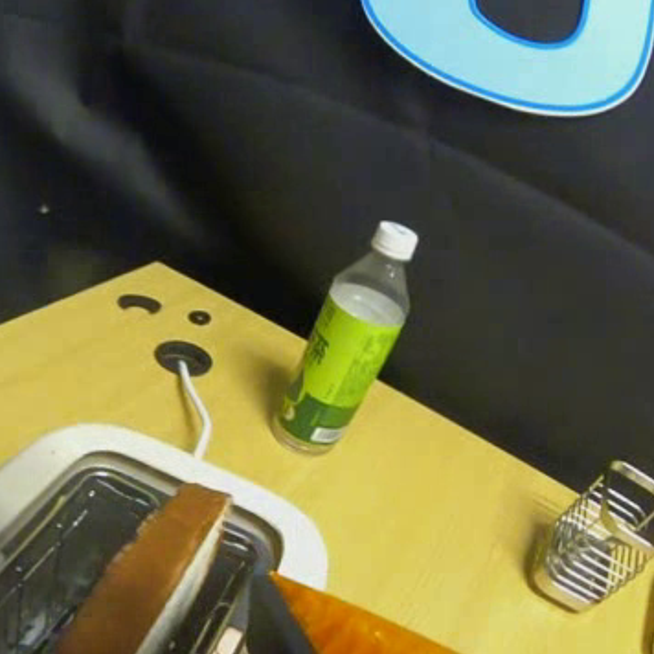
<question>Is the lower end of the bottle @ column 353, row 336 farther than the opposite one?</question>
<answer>yes</answer>
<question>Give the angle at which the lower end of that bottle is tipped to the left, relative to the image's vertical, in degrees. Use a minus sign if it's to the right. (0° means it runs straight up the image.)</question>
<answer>23</answer>
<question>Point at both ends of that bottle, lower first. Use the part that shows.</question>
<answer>column 303, row 446 and column 397, row 223</answer>
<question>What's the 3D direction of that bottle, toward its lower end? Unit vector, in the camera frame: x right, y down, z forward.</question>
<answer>[-0.32, 0.90, 0.29]</answer>
